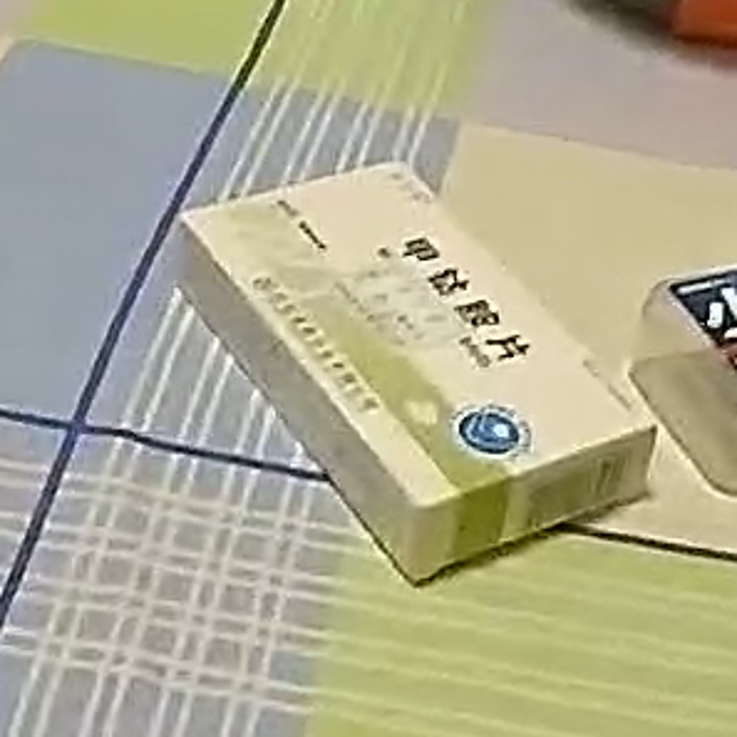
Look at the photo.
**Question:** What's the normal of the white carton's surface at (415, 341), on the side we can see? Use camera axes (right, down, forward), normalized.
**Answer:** x=0.13, y=-0.74, z=-0.65

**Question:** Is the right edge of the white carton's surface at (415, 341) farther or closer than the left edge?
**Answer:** farther

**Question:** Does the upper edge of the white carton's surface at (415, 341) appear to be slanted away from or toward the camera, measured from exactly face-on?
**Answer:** away from the camera

